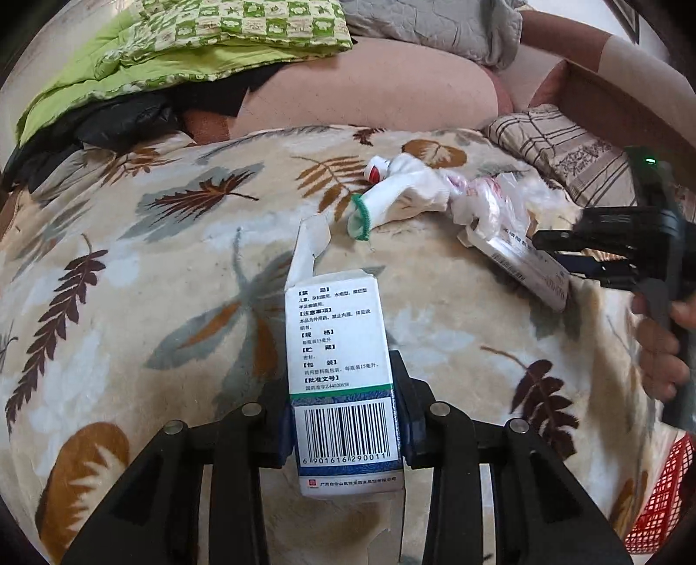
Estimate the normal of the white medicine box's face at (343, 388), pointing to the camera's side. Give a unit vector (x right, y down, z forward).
[-0.09, -0.40, -0.91]
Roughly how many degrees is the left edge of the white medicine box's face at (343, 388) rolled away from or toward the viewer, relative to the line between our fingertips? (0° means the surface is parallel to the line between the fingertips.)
6° away from the viewer.
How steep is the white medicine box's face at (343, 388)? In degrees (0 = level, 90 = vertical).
20°.
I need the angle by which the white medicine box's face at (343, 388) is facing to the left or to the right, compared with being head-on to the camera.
6° to the left.
